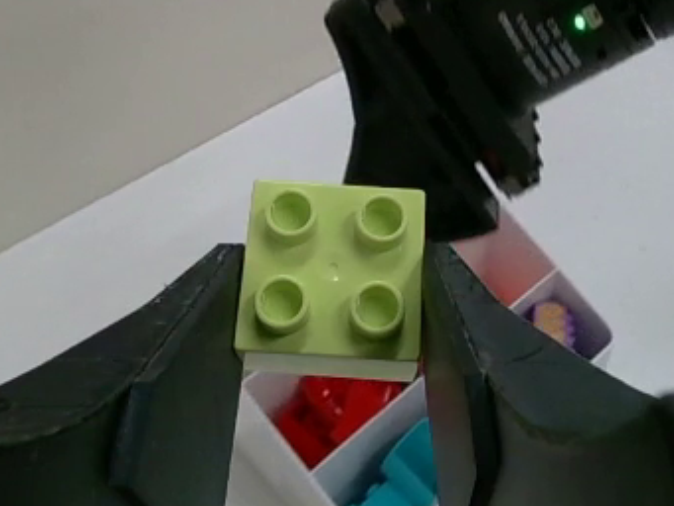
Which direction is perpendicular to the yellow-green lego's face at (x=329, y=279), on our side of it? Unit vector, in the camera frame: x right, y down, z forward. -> x=-0.01, y=-0.32, z=-0.95
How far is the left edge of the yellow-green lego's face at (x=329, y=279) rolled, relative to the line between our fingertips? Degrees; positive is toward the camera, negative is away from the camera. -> 1
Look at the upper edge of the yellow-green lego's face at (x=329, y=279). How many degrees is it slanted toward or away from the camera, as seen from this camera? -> 17 degrees away.
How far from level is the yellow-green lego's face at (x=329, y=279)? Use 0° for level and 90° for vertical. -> 23 degrees.
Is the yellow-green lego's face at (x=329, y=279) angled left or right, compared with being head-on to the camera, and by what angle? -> 1 degree left.
